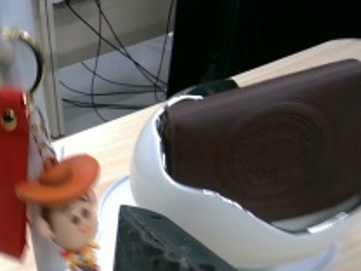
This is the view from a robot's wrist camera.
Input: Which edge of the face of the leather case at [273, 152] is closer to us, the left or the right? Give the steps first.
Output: Normal (right, down, forward): x=0.23, y=0.18, z=-0.96
Result: left
